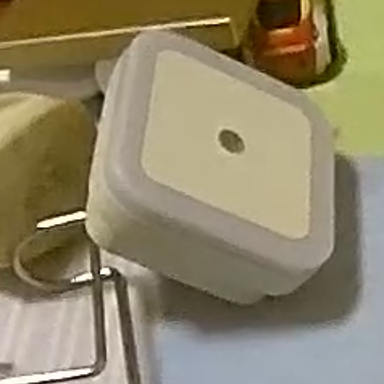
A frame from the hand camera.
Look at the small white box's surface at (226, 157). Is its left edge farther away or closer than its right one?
closer
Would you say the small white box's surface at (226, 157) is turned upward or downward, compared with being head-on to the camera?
upward
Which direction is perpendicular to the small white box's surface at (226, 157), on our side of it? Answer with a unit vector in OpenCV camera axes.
(0.45, -0.57, -0.69)
